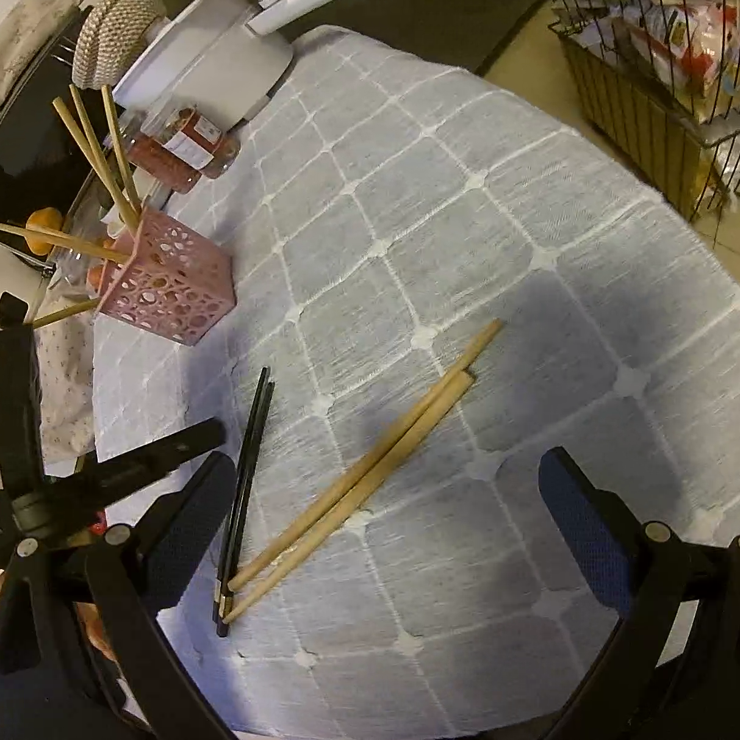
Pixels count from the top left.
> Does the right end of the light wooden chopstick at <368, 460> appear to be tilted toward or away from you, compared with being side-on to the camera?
Toward me
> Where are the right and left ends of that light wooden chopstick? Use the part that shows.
<500, 321> and <229, 589>
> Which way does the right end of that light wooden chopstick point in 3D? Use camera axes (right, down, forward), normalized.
x=0.66, y=-0.72, z=-0.21
